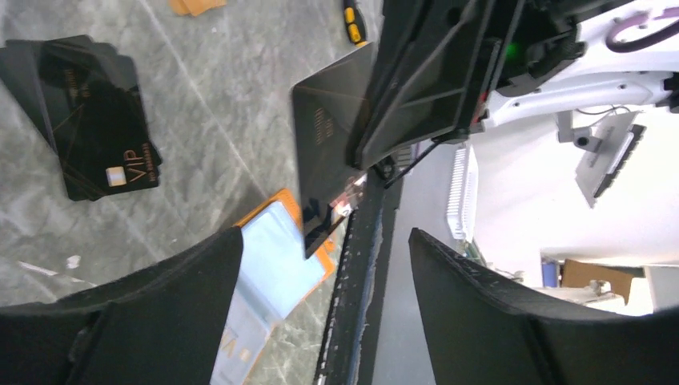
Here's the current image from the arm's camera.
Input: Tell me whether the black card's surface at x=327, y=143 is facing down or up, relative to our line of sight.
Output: down
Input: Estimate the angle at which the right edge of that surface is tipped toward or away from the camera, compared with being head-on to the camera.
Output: away from the camera by 60°
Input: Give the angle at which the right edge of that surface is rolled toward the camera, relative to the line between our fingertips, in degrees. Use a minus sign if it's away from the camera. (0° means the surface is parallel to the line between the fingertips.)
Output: -61
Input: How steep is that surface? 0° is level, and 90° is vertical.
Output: 20°
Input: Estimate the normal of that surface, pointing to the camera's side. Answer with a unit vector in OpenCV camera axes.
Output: x=0.87, y=0.23, z=-0.43
